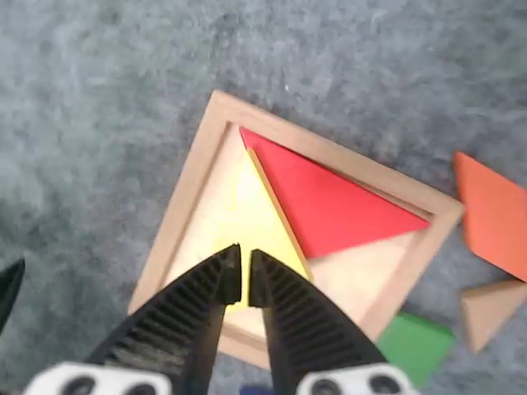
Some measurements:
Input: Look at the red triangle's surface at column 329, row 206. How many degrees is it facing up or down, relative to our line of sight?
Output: down by 20°
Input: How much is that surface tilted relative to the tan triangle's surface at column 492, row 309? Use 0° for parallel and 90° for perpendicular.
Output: 2°
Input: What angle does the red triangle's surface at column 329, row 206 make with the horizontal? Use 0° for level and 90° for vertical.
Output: 1°
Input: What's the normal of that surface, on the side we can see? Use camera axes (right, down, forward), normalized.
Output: x=-0.08, y=0.32, z=-0.94
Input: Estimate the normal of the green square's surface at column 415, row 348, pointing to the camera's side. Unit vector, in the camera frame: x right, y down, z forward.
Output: x=-0.10, y=0.32, z=-0.94
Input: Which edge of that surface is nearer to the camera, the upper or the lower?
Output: the upper edge
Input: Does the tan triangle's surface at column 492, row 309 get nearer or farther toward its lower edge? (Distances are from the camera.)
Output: farther
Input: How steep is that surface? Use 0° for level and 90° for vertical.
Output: 3°
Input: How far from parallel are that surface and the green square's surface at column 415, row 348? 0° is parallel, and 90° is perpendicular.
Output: 1°
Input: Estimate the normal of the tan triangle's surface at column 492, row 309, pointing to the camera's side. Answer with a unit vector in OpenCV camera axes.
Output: x=-0.11, y=0.33, z=-0.94
